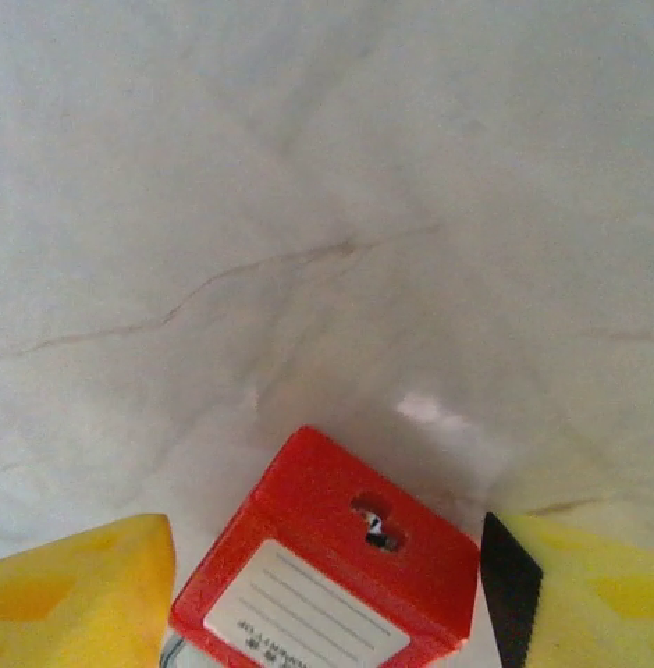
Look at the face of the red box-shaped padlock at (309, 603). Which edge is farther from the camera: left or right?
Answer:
left
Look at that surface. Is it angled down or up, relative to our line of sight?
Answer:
down
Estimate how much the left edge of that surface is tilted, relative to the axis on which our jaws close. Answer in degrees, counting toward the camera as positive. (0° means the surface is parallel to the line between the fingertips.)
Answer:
-16
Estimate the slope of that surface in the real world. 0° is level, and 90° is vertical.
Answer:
4 degrees
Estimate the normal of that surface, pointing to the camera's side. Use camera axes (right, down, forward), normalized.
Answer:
(-0.27, 0.35, -0.89)
